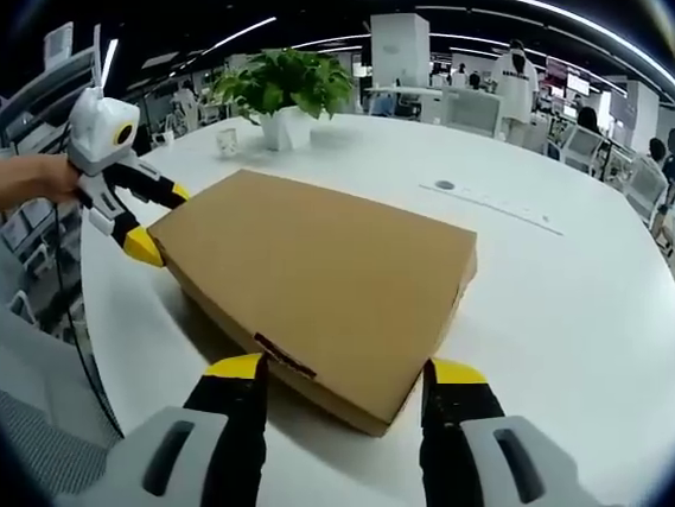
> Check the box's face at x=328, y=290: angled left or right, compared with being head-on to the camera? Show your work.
Normal (right, down, forward): [-0.08, -0.74, -0.67]
Result: left
